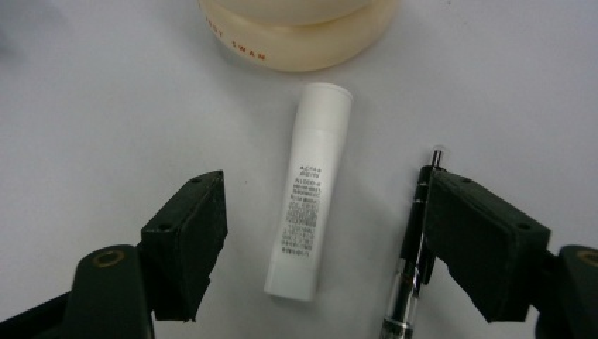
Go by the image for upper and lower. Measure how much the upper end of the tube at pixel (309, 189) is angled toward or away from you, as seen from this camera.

Away from me by 10 degrees.

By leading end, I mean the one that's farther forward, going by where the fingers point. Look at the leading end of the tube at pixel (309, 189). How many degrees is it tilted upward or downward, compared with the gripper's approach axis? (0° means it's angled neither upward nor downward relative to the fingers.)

Upward by 60 degrees.

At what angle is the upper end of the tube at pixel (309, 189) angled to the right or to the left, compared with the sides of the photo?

To the right by 11 degrees.

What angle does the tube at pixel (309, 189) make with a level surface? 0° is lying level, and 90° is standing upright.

1 degree.

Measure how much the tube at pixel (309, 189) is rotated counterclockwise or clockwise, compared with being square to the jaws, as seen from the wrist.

Clockwise by 13 degrees.

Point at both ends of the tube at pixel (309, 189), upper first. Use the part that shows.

(330, 84) and (287, 298)

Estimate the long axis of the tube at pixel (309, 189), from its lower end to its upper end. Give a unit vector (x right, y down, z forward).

x=0.20, y=-0.96, z=0.21

